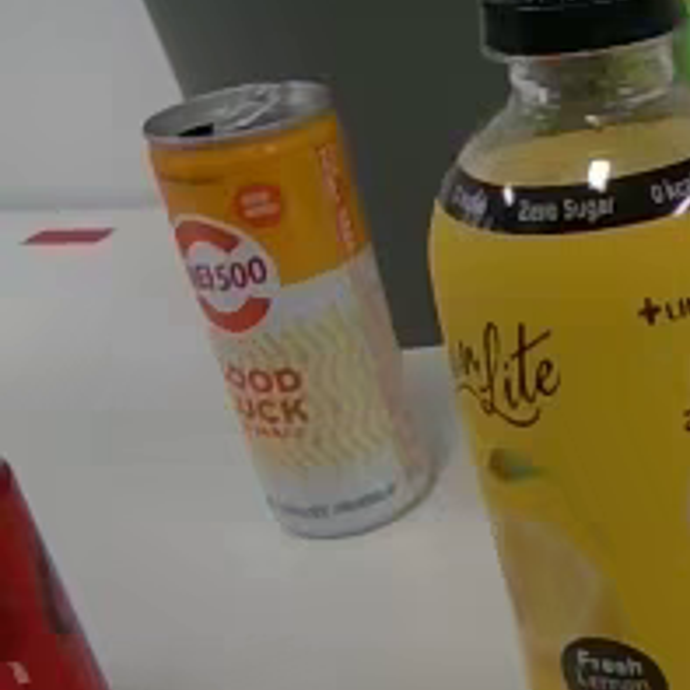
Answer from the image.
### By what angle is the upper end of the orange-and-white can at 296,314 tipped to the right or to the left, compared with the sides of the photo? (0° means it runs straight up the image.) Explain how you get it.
Ends: upper 229,87; lower 360,530
Result: 16° to the left

